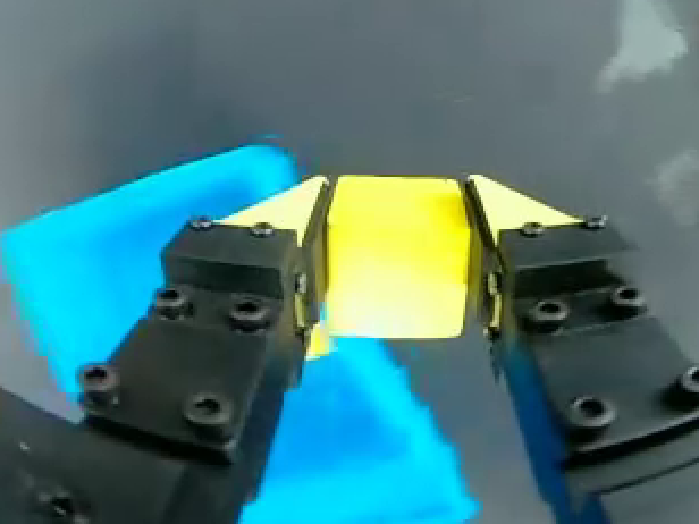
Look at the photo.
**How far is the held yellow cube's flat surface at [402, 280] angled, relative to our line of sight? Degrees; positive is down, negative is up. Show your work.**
Normal (right, down, forward): (-0.13, 0.48, -0.87)
Result: 31

